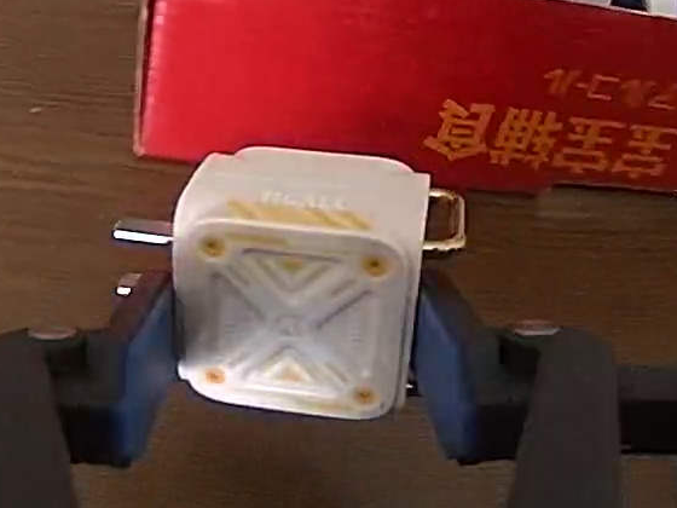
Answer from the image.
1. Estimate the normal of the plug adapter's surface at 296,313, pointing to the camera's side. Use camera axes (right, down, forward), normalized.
[-0.04, 0.36, -0.93]
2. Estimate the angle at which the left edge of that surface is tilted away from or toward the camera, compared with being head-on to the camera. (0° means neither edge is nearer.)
Away by 5 degrees
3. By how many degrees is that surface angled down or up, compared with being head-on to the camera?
Down by 25 degrees
